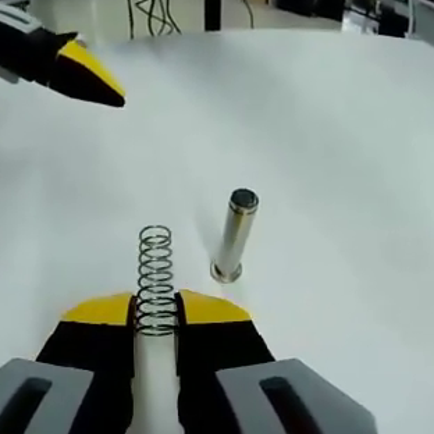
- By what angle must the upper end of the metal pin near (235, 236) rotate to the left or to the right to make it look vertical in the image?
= Turn it 15 deg left.
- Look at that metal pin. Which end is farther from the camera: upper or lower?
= Lower.
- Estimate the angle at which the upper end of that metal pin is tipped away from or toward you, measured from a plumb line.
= 1 deg toward.
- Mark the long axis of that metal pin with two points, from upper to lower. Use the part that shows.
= (247, 189) and (221, 282)
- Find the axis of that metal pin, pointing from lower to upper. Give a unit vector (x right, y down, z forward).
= [0.09, -0.61, -0.78]
